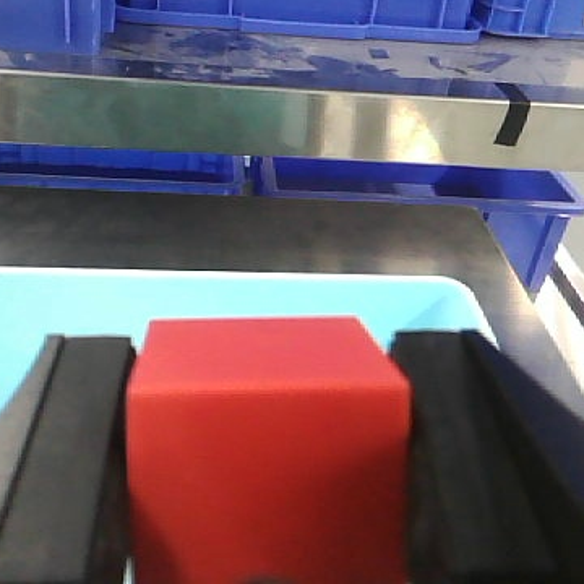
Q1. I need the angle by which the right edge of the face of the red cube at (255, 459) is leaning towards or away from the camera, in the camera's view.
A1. 6° away from the camera

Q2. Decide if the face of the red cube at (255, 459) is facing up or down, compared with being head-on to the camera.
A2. Down

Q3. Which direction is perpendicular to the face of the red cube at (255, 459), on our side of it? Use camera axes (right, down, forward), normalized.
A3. [0.13, 0.34, -0.93]

